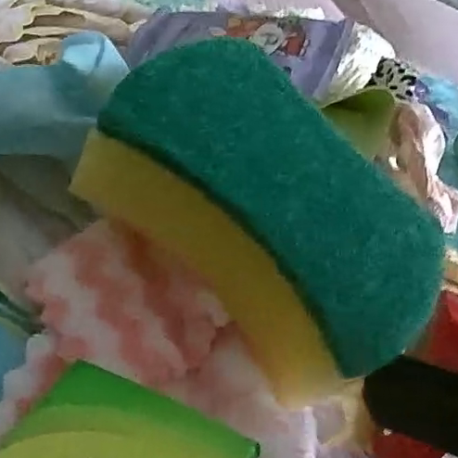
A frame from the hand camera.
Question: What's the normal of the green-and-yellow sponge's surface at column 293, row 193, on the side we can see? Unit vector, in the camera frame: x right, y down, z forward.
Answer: (0.41, -0.54, -0.74)

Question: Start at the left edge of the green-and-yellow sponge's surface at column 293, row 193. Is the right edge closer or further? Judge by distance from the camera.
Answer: Further.

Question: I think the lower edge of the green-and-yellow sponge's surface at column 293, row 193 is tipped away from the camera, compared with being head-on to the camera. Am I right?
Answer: No.

